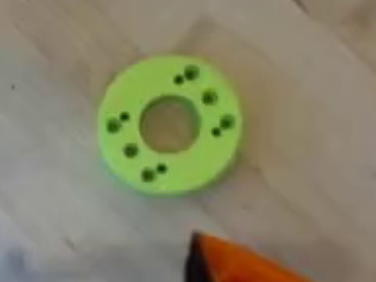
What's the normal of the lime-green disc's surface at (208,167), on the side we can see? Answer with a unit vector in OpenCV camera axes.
[0.13, -0.12, -0.99]
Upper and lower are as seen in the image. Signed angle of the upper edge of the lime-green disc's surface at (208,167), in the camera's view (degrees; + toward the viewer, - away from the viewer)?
-5
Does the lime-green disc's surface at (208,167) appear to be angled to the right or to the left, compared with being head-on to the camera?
right
